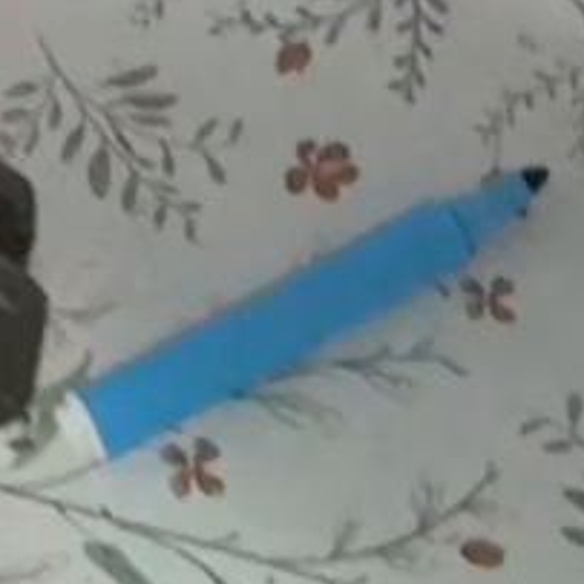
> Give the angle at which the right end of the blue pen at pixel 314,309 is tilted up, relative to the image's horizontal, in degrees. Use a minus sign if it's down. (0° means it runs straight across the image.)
28
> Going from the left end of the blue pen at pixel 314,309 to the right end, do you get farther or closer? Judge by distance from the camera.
farther
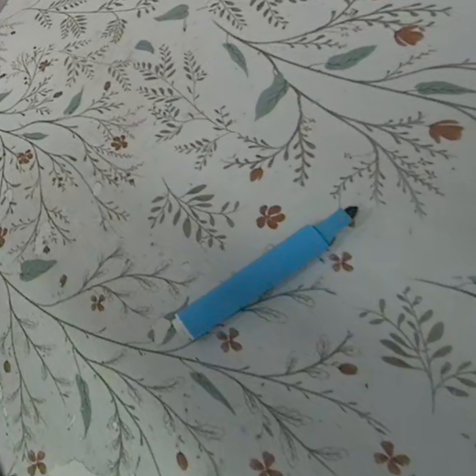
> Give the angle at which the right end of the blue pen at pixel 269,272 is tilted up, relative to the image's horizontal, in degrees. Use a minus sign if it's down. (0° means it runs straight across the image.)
35
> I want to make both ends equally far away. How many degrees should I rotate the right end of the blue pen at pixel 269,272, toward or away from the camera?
turn it 4 degrees toward the camera
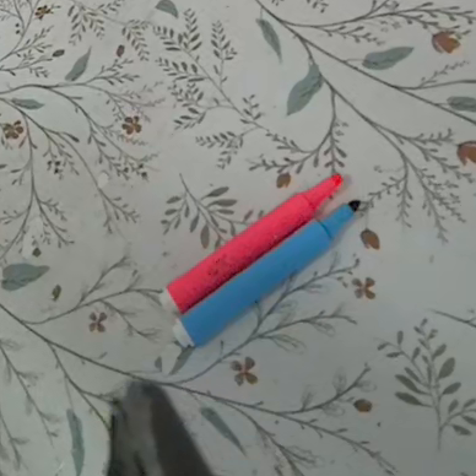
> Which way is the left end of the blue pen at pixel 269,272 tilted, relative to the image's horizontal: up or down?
down
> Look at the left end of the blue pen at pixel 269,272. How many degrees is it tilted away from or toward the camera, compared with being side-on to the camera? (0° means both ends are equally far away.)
8 degrees toward
